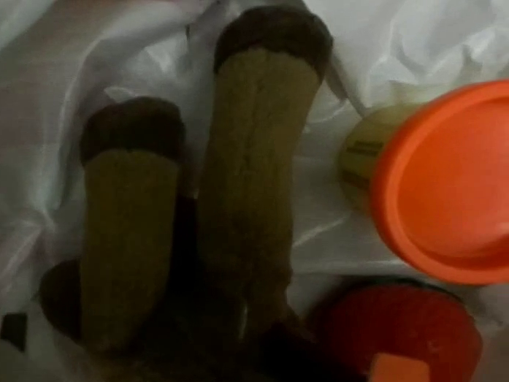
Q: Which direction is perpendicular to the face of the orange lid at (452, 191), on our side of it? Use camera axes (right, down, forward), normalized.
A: [0.13, 0.35, -0.93]
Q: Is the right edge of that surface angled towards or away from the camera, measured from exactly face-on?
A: away
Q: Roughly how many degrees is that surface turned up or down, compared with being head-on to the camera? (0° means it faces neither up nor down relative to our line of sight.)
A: down by 23°
